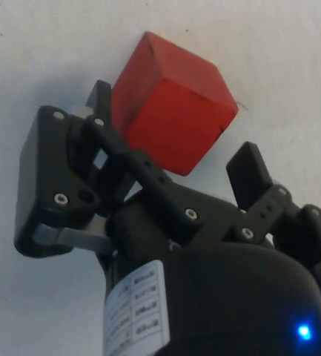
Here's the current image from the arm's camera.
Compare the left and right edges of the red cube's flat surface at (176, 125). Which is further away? the right edge
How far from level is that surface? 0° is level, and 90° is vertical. 2°
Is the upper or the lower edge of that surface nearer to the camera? the upper edge
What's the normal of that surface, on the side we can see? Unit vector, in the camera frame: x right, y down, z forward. x=0.17, y=0.69, z=-0.70
